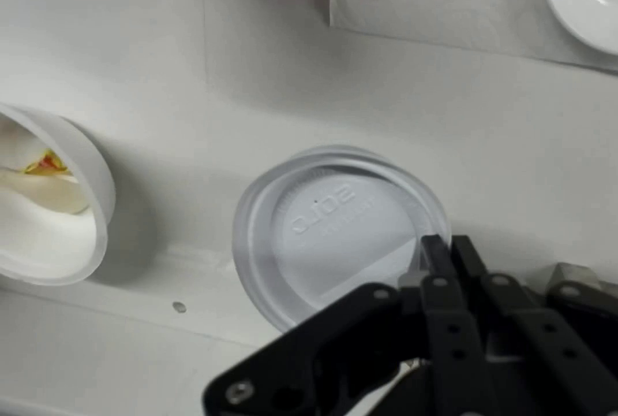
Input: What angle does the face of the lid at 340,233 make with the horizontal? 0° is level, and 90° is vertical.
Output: 11°
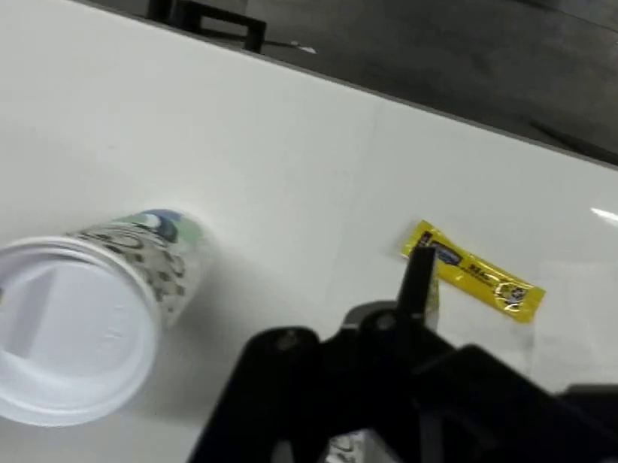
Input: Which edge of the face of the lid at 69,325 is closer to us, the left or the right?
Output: the right edge
